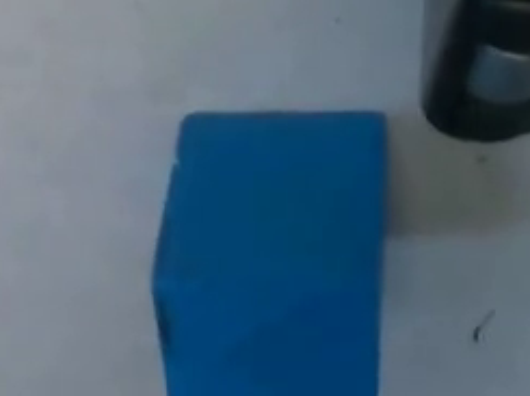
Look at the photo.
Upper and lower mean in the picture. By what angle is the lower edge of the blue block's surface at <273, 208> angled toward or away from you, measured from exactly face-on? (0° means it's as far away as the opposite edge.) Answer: Toward by 35 degrees.
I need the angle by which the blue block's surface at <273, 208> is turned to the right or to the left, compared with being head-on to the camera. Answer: Left by 1 degree.
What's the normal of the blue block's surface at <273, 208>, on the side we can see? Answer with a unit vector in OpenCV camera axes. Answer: [-0.02, -0.58, -0.81]
